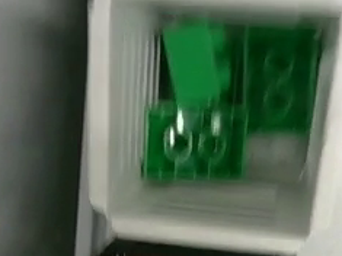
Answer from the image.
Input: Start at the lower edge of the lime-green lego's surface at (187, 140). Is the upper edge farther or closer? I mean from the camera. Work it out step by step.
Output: Normal (right, down, forward): x=0.20, y=0.17, z=-0.96
Result: closer
